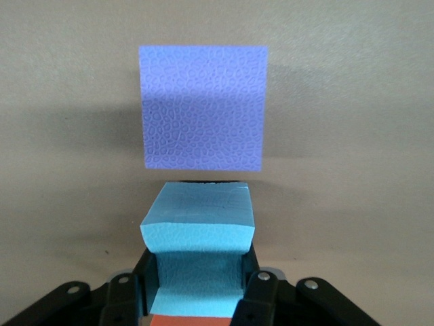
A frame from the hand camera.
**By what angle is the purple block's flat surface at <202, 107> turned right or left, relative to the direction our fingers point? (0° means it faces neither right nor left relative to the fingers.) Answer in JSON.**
{"direction": "left", "degrees": 3}

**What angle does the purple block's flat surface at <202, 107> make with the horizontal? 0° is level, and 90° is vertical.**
4 deg

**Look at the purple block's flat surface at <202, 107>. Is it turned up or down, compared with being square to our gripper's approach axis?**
down

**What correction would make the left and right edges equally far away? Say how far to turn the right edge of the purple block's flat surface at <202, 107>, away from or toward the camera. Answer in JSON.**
{"turn": "away", "degrees": 6}

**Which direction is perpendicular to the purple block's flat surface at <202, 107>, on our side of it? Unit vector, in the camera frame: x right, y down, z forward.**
x=-0.05, y=0.32, z=-0.95

